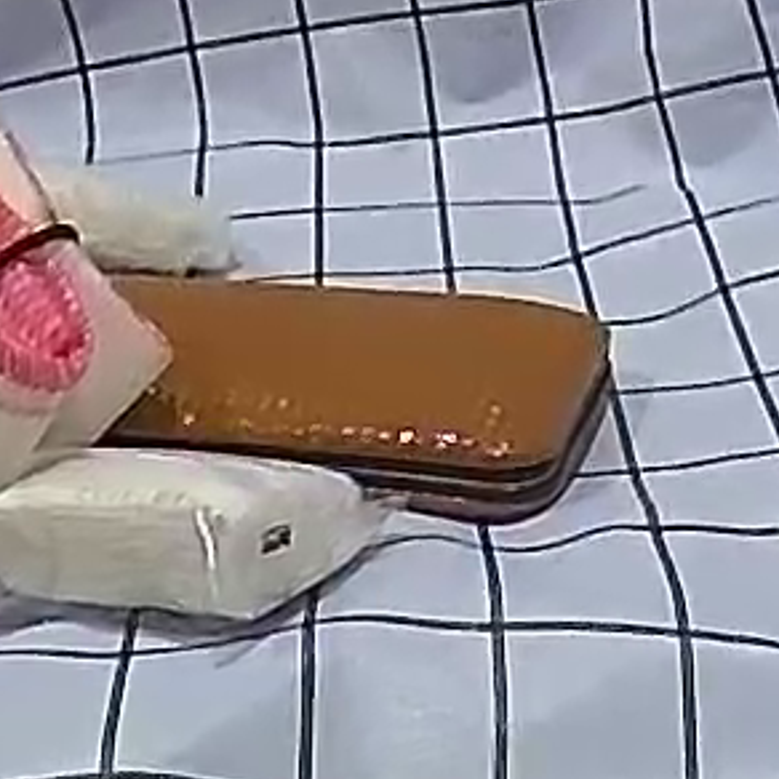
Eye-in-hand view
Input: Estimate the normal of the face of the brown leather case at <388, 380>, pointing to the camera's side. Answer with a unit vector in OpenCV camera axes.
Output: [-0.04, -0.86, -0.50]
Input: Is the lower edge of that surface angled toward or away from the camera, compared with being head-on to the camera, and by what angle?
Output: toward the camera by 60 degrees
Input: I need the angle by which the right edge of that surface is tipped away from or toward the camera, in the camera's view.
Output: toward the camera by 4 degrees
